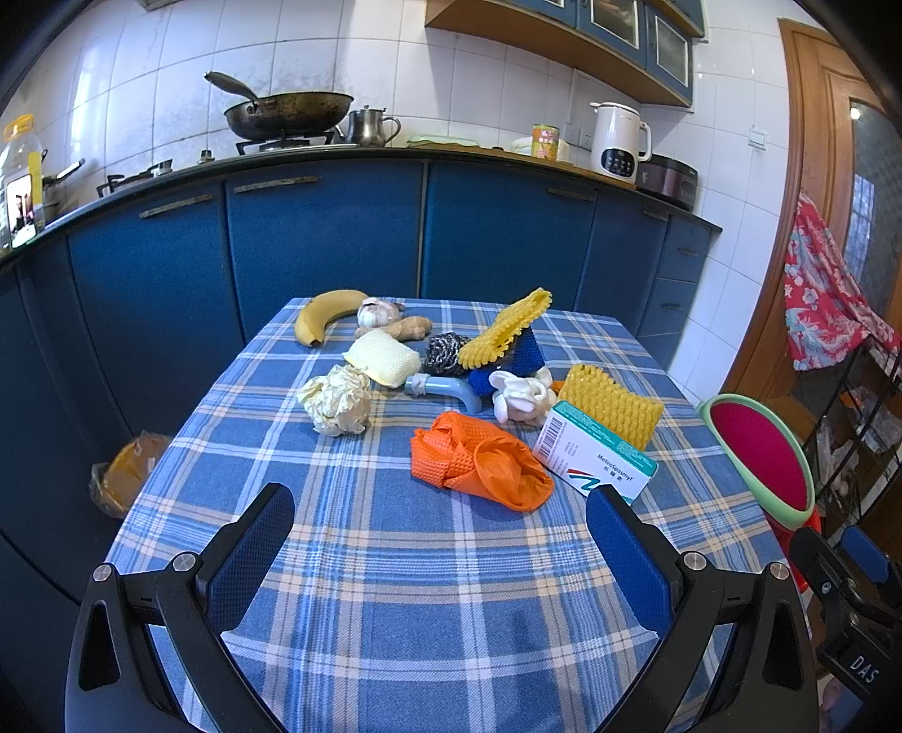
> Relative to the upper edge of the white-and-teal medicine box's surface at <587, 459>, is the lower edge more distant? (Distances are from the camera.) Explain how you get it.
Normal (right, down, forward): (-0.72, 0.28, -0.64)
Result: yes
